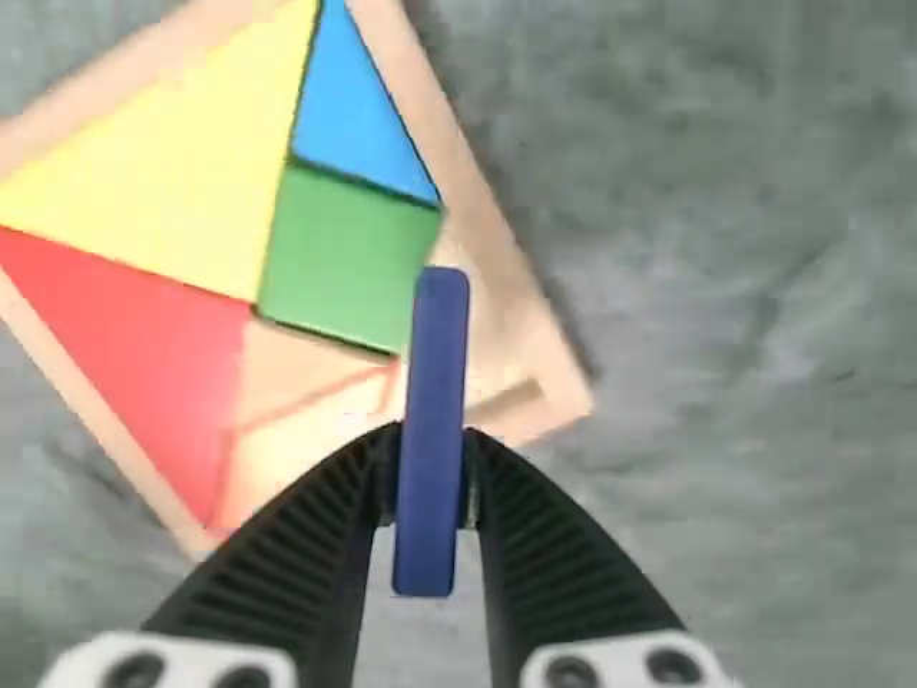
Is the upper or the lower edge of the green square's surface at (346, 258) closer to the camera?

The upper edge.

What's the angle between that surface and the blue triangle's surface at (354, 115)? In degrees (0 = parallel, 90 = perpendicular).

3°.

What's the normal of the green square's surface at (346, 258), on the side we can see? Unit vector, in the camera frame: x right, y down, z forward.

[-0.06, 0.39, -0.92]

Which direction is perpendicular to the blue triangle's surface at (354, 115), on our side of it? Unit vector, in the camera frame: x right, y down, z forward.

[-0.05, 0.34, -0.94]

